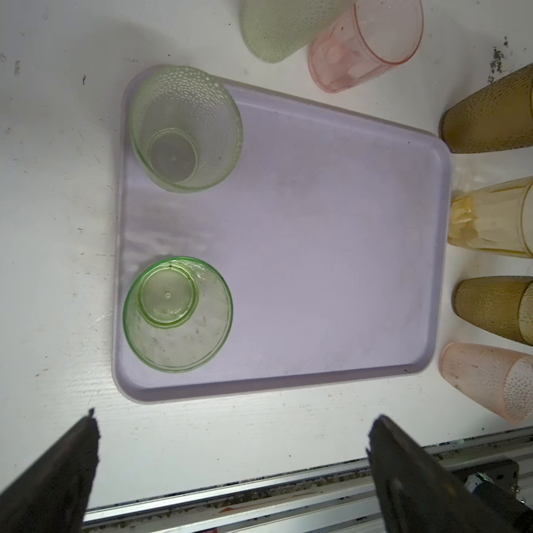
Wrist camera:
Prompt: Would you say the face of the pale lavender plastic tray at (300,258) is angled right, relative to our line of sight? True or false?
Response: True

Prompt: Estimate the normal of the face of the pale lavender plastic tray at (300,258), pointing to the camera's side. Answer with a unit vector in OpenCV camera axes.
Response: x=0.43, y=0.09, z=-0.90

